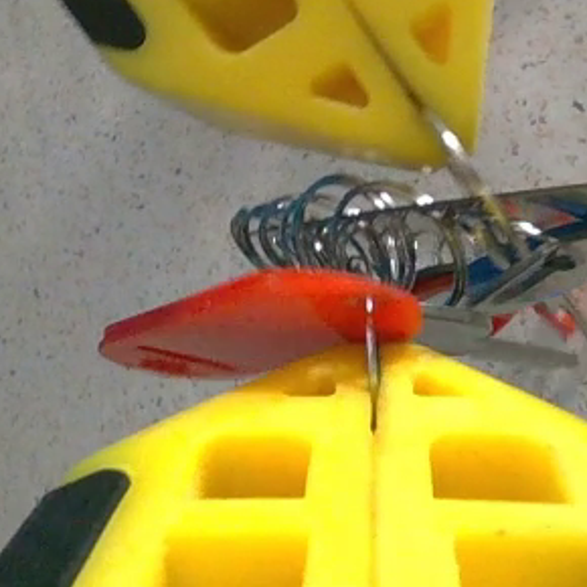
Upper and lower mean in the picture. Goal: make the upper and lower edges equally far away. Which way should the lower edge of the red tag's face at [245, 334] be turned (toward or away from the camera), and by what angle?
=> turn it 71 degrees toward the camera
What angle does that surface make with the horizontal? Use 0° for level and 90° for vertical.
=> 72 degrees
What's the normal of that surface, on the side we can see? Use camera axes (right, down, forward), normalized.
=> [-0.06, 0.93, -0.37]
